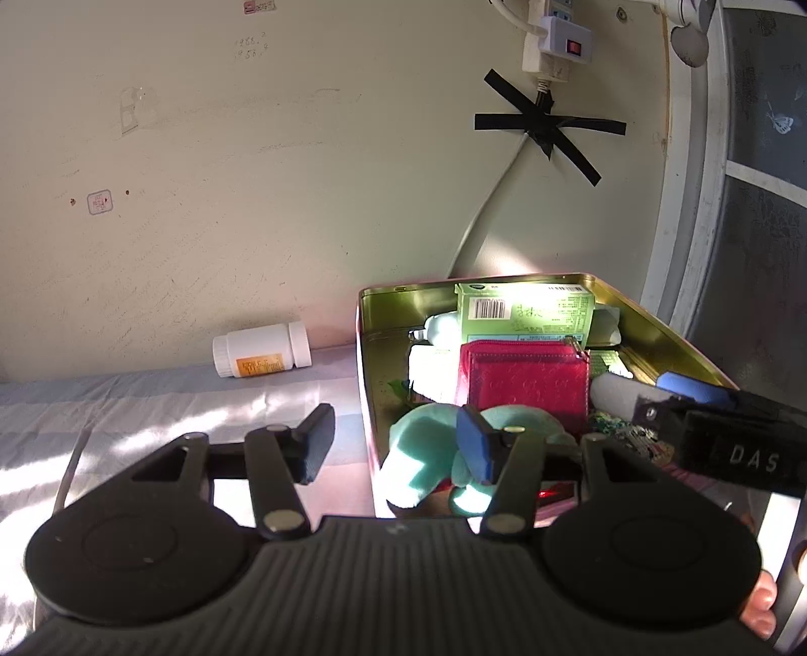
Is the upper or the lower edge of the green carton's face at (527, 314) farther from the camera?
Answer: Lower.
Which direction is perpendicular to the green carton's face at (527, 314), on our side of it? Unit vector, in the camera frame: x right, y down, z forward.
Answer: (-0.01, 0.31, -0.95)
